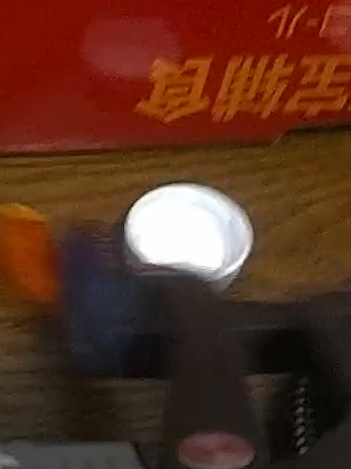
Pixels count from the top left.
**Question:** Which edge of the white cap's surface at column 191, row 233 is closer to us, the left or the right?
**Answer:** the left edge

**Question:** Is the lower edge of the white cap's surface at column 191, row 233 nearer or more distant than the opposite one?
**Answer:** nearer

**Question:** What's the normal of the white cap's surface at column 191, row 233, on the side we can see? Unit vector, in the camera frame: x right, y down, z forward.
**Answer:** [0.20, -0.65, -0.73]

